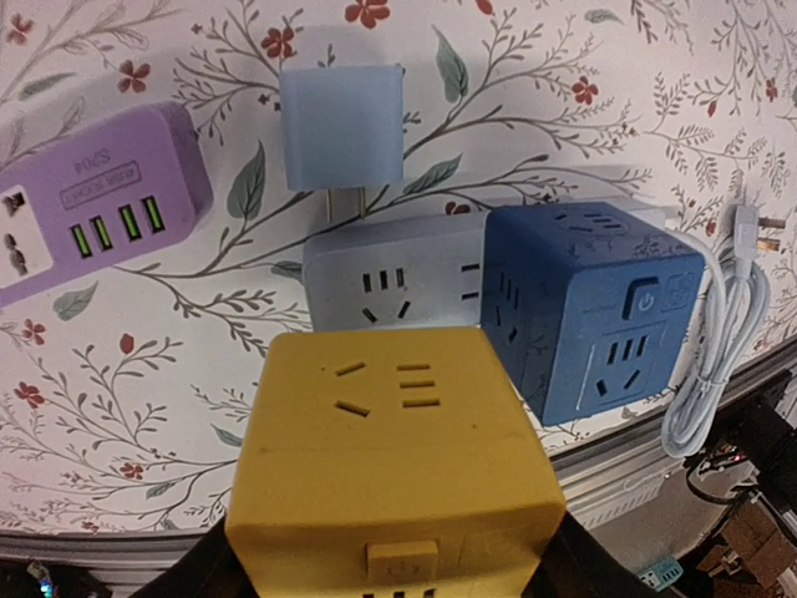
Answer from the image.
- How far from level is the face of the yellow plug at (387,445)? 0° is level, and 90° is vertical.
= 89 deg
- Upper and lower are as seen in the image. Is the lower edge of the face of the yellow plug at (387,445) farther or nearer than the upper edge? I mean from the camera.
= nearer
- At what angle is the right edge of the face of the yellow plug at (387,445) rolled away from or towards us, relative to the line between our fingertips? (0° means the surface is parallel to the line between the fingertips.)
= 0 deg
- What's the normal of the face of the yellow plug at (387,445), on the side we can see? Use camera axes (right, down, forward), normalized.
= (0.00, -0.88, -0.48)
